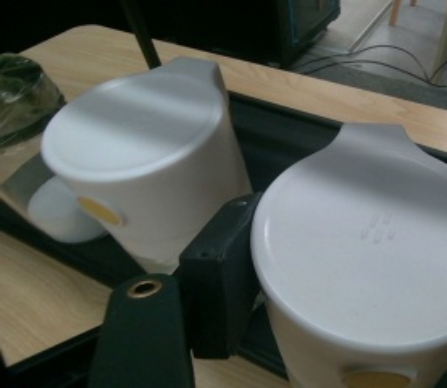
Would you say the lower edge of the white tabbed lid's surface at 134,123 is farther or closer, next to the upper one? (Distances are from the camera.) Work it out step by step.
Normal (right, down, forward): x=-0.26, y=-0.65, z=-0.72
Result: Closer.
